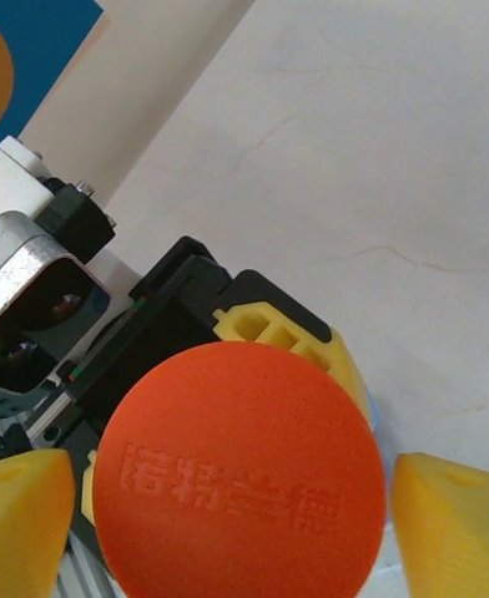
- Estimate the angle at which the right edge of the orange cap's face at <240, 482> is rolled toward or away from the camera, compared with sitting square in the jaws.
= toward the camera by 1 deg
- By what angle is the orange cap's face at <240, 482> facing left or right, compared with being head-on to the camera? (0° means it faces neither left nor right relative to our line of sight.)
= 0 deg
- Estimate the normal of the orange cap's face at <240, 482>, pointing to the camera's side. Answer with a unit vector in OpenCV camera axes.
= (0.01, -0.27, -0.96)
